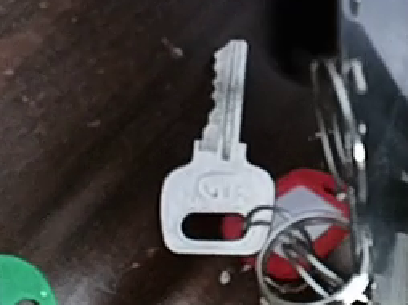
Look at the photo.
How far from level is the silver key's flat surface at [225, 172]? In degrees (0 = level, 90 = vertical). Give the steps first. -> Normal (right, down, forward): (0.40, -0.18, -0.90)
Up: (0.59, -0.05, -0.81)
Result: 14 degrees
